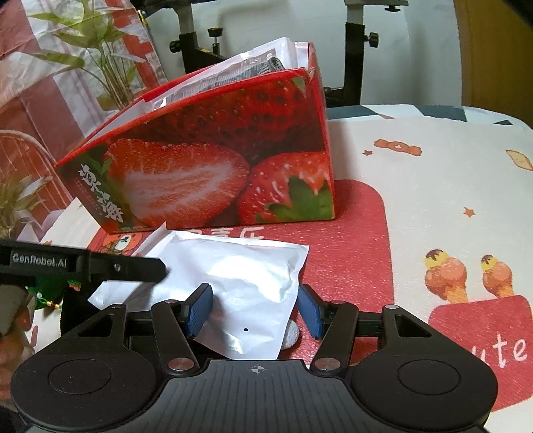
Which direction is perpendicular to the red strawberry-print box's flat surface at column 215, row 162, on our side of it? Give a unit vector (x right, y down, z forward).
(-0.17, 0.71, -0.68)

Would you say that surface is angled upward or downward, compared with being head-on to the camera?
downward

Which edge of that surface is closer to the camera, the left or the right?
the right edge

